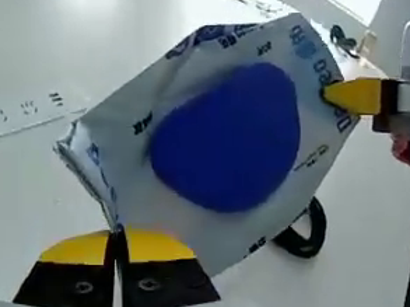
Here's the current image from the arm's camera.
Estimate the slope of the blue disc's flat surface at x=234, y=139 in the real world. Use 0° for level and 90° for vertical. 45 deg
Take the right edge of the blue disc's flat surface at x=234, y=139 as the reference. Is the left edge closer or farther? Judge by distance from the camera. closer
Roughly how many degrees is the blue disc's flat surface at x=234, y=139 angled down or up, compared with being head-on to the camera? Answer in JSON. {"direction": "down", "degrees": 2}
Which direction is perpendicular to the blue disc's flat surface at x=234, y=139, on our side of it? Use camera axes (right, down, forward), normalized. (0.46, 0.08, -0.88)
